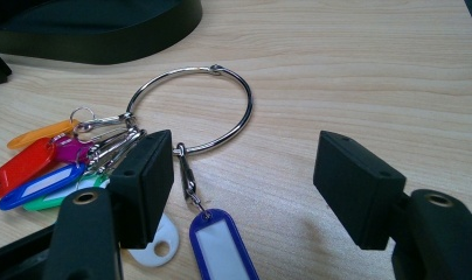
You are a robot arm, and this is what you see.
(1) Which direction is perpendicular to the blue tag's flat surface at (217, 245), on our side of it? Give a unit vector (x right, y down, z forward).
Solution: (-0.09, -0.62, -0.78)
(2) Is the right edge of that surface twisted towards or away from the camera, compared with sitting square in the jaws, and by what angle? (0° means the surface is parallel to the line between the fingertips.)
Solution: 8° towards the camera
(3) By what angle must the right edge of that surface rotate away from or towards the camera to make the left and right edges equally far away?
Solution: turn it 9° away from the camera
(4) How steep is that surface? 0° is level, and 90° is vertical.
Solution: 2°
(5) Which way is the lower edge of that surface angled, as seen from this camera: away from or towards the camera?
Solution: towards the camera
